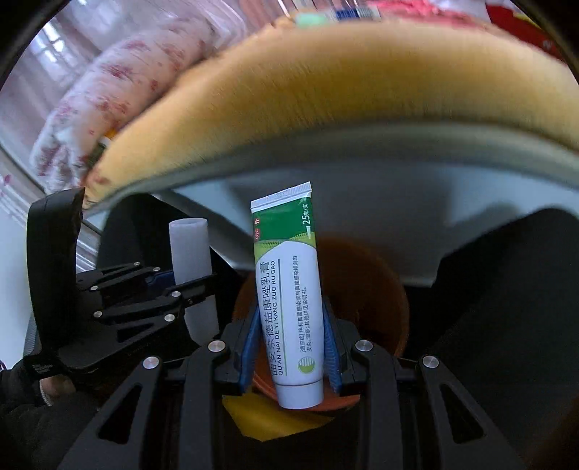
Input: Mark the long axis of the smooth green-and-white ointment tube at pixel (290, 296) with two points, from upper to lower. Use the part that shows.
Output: (282, 183) and (299, 408)
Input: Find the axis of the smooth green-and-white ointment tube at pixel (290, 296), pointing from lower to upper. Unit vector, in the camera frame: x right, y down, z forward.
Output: (-0.07, -0.97, 0.23)
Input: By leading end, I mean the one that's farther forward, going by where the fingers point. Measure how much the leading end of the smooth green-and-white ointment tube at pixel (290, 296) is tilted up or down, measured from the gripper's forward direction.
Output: Up by 66 degrees
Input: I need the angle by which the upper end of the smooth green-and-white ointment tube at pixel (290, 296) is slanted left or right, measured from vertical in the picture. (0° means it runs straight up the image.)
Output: Left by 4 degrees
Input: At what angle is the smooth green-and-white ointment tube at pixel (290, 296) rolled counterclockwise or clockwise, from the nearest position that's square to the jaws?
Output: Counterclockwise by 5 degrees
